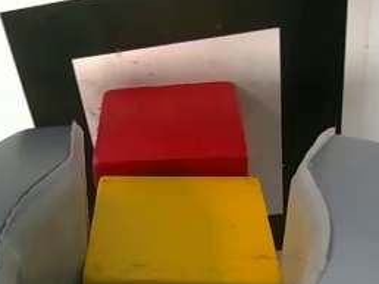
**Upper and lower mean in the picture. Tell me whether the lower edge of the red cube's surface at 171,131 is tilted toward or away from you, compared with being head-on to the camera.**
toward

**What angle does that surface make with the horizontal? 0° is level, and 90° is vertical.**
89 degrees

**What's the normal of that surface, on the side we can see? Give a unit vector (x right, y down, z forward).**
(-0.04, -0.84, -0.54)

